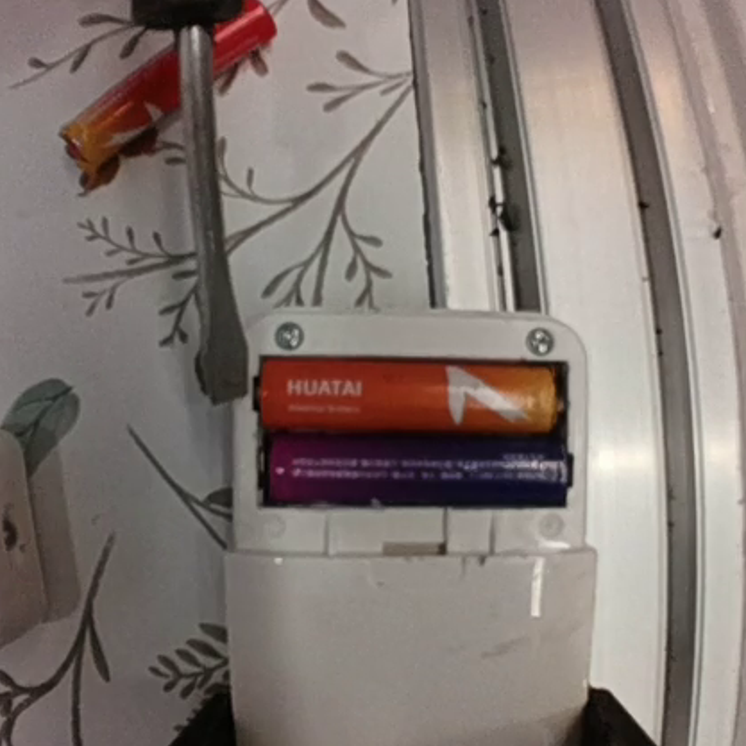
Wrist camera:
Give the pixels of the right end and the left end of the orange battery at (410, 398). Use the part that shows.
(561, 402) and (260, 394)
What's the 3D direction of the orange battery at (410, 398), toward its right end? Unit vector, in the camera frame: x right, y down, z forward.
[1.00, 0.03, 0.04]
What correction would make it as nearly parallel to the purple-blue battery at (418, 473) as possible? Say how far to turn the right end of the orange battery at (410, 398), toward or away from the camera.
Turn it 1° toward the camera
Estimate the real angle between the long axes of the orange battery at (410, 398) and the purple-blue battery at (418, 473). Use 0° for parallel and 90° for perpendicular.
2°
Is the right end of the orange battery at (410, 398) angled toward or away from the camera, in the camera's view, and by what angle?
6° away
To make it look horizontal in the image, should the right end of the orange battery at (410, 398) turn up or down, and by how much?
Turn it 1° up
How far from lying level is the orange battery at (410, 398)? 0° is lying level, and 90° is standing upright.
0°
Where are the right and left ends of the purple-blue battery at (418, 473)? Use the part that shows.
(569, 471) and (266, 471)
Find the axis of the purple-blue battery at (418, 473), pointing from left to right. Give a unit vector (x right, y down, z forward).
[1.00, 0.01, 0.02]
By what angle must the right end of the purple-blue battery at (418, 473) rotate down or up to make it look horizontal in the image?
0°
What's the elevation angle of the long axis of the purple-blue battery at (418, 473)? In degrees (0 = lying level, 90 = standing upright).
2°
